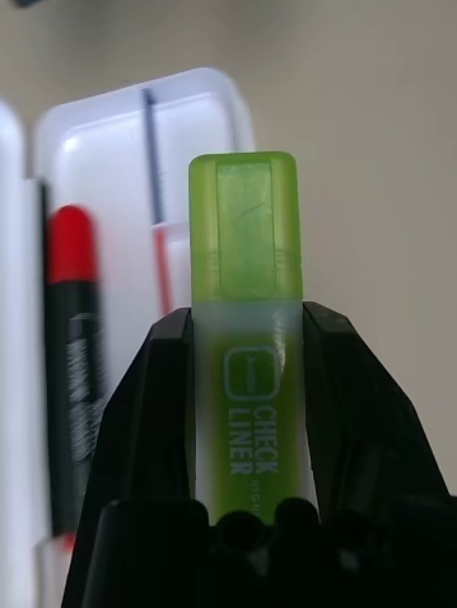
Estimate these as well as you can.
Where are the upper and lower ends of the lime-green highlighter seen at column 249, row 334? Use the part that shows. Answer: column 250, row 153 and column 247, row 523
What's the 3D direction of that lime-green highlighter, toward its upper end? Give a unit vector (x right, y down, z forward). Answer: x=0.01, y=-1.00, z=0.09
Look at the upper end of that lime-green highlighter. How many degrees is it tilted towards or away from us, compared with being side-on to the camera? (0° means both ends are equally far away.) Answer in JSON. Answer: {"direction": "away", "degrees": 2}
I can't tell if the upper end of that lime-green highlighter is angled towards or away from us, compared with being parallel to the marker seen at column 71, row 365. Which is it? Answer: Towards.
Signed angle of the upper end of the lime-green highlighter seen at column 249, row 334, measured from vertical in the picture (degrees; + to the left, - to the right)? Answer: 0
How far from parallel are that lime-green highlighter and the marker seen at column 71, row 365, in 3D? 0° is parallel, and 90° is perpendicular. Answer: 13°.
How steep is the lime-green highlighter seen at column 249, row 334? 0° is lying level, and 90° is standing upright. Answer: 10°.
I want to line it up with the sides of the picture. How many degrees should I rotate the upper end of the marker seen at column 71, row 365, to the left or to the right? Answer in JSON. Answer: {"turn": "none", "degrees": 0}
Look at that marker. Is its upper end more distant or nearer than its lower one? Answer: More distant.
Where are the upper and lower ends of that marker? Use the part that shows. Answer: column 72, row 206 and column 72, row 534
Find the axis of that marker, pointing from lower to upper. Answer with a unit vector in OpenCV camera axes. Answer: x=-0.09, y=-0.96, z=0.28
